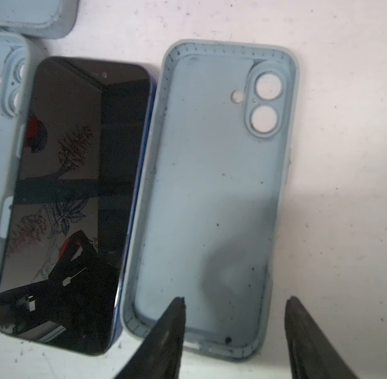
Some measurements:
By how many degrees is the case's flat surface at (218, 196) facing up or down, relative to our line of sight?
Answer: 2° up
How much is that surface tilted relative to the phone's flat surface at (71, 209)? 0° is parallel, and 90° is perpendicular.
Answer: 1°
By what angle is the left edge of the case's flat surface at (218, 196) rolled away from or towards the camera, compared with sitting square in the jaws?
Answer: 4° away
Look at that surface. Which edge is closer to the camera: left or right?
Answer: right
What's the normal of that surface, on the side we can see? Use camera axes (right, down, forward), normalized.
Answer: [-0.26, -0.06, -0.96]
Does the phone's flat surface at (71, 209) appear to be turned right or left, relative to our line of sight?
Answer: left
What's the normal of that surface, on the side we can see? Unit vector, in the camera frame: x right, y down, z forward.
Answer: [-0.28, -0.05, -0.96]
